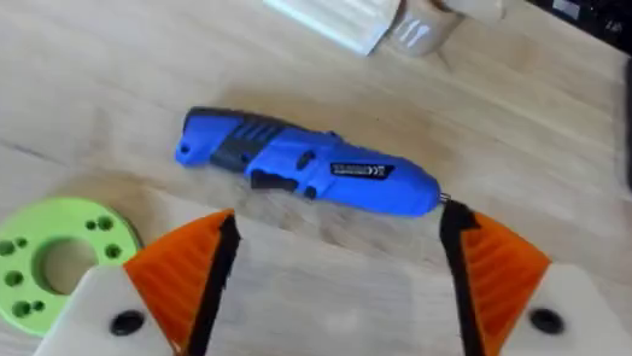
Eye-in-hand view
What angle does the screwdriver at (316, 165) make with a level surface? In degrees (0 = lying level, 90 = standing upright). 3 degrees.
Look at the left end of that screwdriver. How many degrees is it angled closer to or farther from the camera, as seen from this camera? 8 degrees closer.
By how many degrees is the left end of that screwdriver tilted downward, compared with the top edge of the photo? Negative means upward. -17
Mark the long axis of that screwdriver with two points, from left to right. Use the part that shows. (182, 125) and (446, 203)
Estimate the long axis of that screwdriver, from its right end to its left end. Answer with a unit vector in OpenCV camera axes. x=-0.95, y=-0.28, z=-0.14
